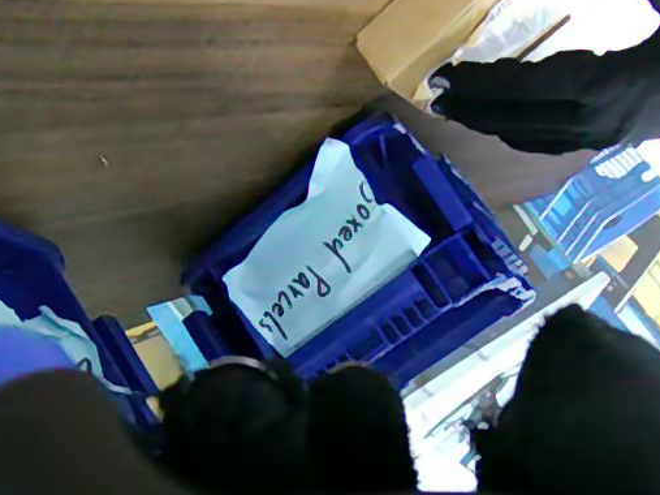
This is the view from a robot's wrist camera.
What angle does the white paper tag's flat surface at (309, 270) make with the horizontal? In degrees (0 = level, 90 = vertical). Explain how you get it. Normal (right, down, forward): (-0.35, 0.07, -0.93)
Up: (0.57, 0.76, -0.31)
Result: 82°.
